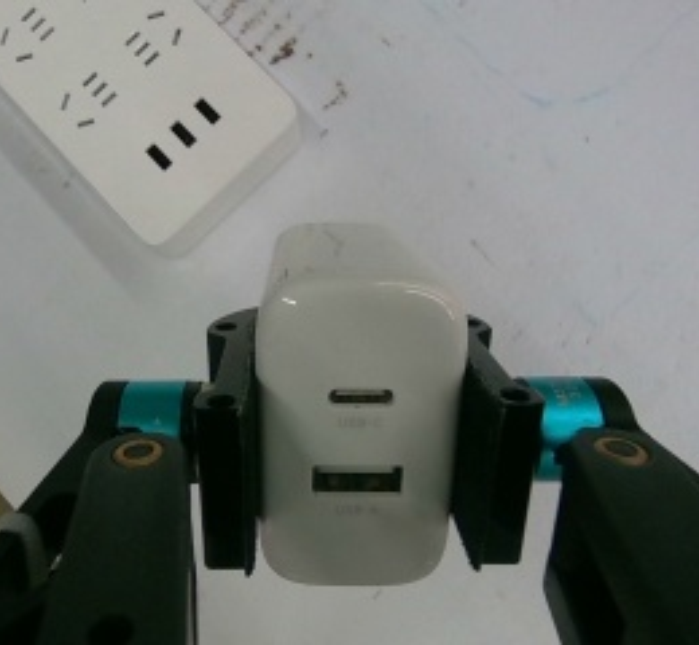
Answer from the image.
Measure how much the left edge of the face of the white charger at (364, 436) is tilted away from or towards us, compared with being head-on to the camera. 8 degrees towards us.
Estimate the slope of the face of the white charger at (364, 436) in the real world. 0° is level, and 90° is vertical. 21 degrees.
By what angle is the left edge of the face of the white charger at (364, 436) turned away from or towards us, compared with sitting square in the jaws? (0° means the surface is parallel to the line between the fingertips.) 1 degree away from us.
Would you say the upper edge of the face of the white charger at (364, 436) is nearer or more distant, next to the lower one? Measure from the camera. Nearer.
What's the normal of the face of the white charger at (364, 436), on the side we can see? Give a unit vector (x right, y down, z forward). (0.10, 0.29, -0.95)
